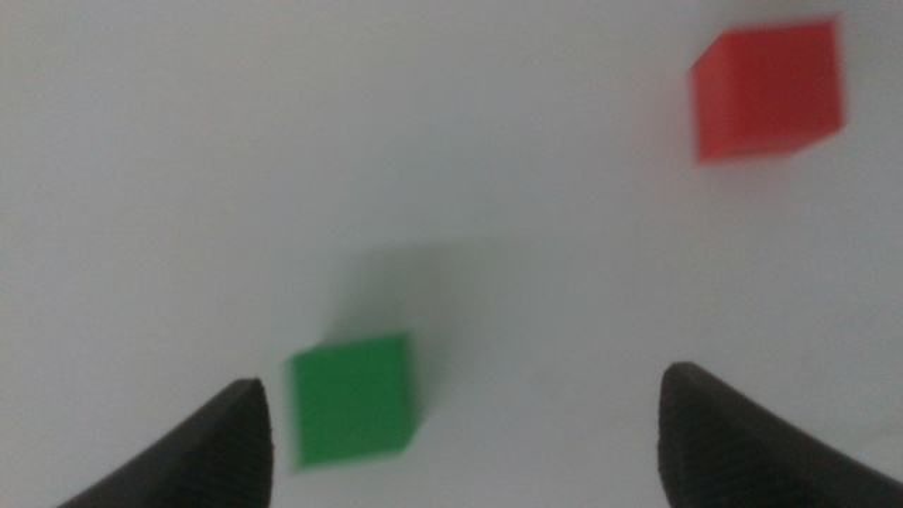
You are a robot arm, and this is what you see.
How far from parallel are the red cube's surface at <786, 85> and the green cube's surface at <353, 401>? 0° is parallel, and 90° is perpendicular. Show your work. Normal (right, down, forward): [-0.11, -0.05, -0.99]
Other normal: [-0.04, -0.07, -1.00]
Result: 4°
